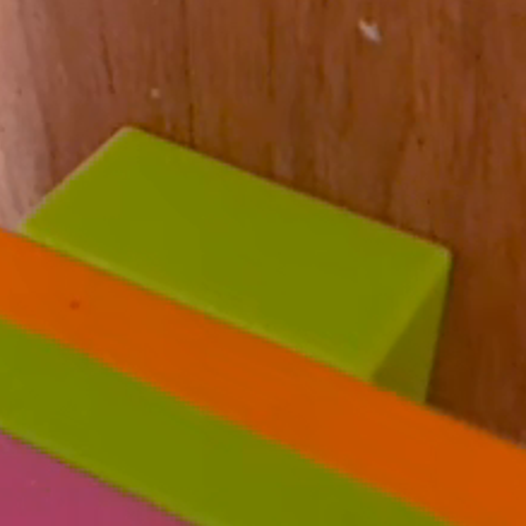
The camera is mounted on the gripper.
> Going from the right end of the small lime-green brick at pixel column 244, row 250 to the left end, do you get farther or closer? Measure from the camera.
farther
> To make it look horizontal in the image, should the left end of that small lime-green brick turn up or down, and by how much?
turn it down by 22 deg
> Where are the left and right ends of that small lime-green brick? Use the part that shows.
column 43, row 167 and column 447, row 334
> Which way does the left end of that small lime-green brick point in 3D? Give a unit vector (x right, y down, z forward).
[-0.89, -0.34, 0.31]
